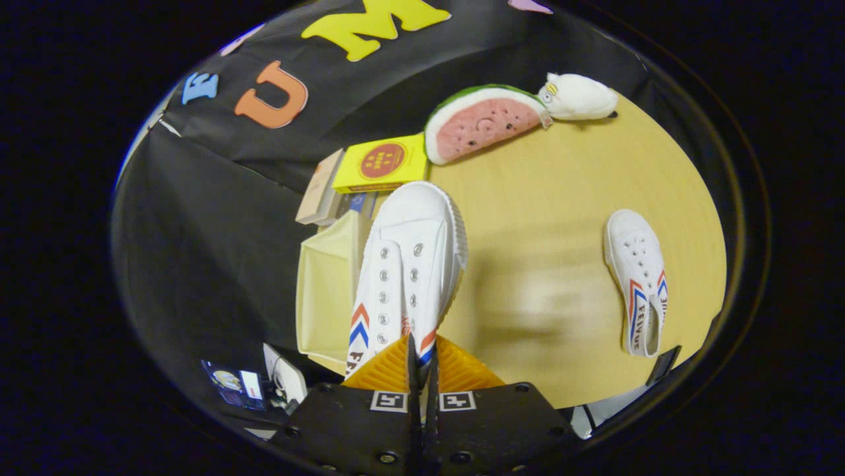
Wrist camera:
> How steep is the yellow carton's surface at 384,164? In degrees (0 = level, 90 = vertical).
19°
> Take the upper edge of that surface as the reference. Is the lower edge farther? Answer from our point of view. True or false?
false
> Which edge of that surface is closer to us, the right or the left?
the right edge
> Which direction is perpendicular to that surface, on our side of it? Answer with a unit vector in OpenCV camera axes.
x=-0.31, y=-0.28, z=-0.91
